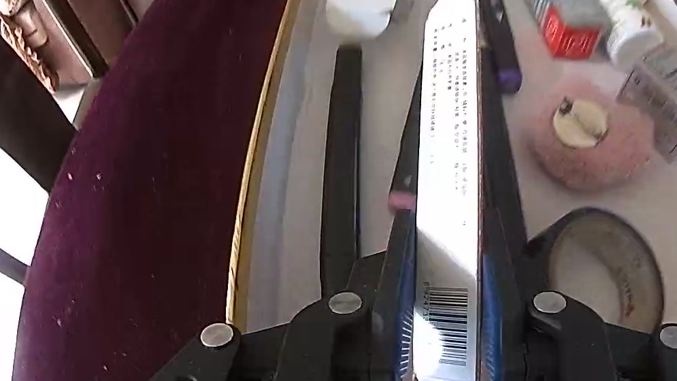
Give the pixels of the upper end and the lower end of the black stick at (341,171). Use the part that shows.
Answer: (349,44) and (339,298)
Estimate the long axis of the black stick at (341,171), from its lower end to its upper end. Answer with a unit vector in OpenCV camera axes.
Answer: x=0.04, y=-0.89, z=0.46
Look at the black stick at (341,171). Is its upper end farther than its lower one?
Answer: yes
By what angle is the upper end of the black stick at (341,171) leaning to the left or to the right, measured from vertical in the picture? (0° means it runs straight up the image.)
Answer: 2° right
